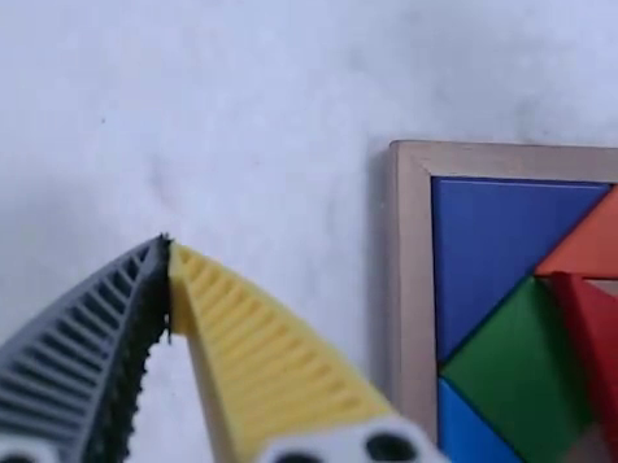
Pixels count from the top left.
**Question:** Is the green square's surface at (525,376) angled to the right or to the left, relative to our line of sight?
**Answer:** right

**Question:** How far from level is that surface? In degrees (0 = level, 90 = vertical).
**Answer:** 1 degree

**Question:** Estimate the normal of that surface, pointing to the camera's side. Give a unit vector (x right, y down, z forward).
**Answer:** [0.18, -0.01, -0.98]

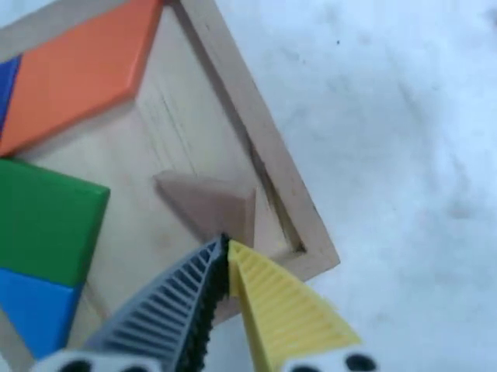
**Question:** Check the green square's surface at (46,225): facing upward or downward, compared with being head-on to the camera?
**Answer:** down

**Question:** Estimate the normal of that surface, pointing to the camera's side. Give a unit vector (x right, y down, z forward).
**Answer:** [0.06, 0.12, -0.99]

